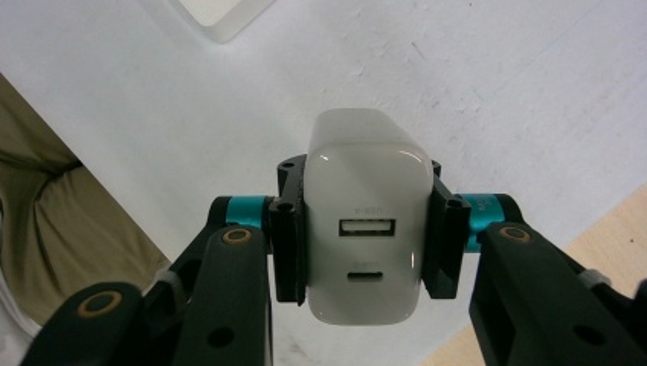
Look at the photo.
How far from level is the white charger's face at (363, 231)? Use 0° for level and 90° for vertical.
13°.
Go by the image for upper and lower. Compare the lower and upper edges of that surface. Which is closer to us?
Upper.
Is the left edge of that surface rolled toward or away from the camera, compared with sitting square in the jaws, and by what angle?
0°.
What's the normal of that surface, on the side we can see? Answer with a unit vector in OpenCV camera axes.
(0.00, 0.29, -0.96)
